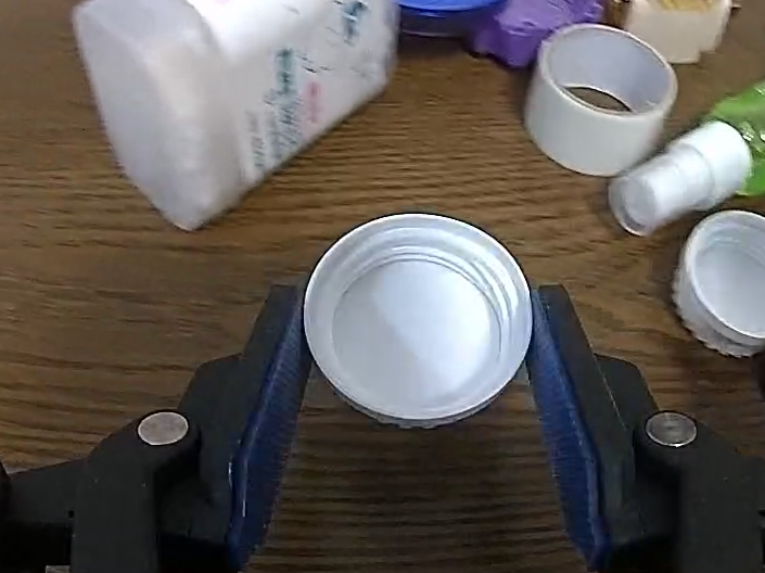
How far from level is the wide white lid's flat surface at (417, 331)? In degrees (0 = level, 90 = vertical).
12°

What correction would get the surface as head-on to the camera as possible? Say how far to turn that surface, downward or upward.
turn it down by 16°

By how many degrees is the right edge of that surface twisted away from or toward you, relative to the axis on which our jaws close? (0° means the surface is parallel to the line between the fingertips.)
away by 6°

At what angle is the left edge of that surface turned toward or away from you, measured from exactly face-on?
toward by 7°

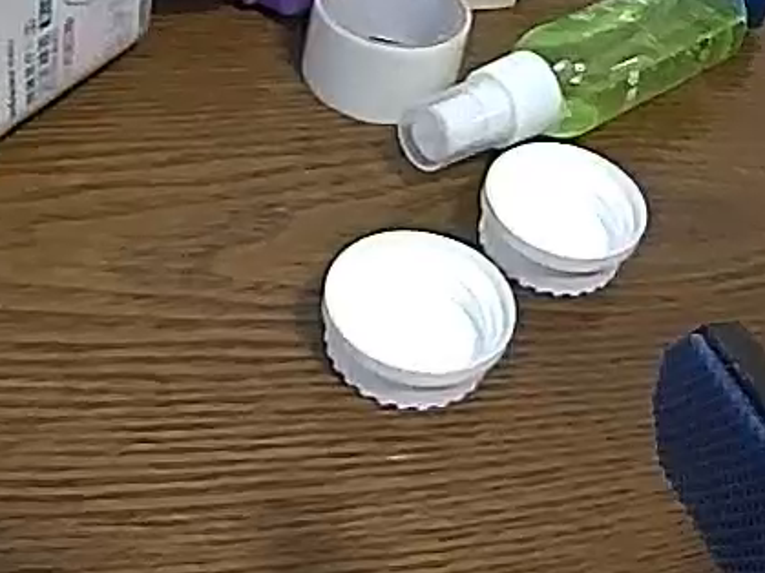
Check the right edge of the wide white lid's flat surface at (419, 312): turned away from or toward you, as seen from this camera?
away

